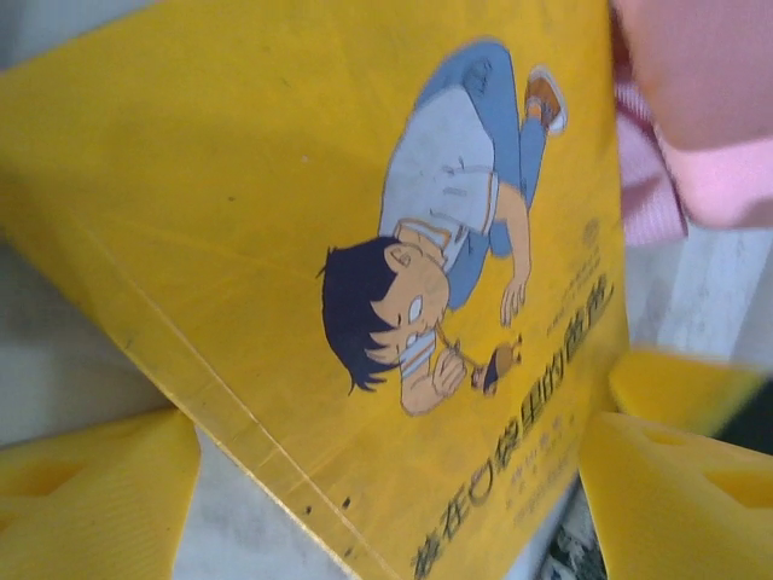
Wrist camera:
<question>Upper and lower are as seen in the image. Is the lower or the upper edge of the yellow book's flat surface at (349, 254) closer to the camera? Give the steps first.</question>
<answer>Normal (right, down, forward): [0.64, 0.25, -0.73]
Result: upper</answer>
